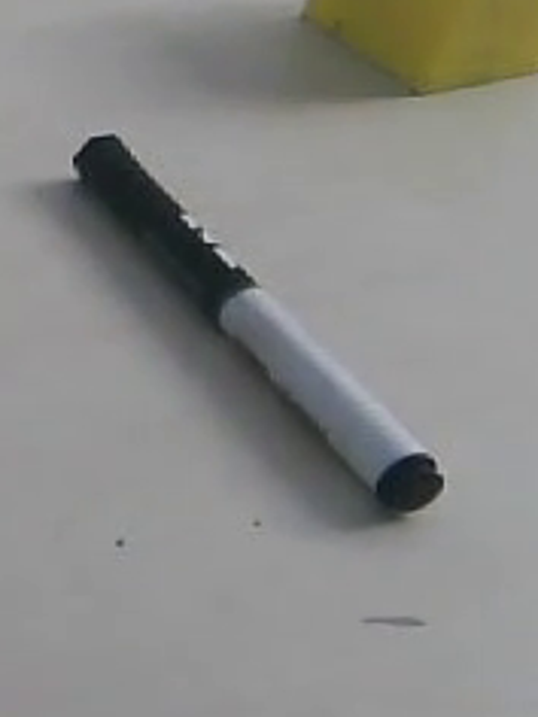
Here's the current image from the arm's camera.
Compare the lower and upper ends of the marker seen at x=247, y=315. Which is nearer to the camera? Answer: Lower
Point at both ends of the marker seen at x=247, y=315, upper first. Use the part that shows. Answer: x=84, y=145 and x=429, y=503
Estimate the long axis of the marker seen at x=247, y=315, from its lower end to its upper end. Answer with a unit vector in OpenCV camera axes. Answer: [-0.52, -0.60, 0.61]
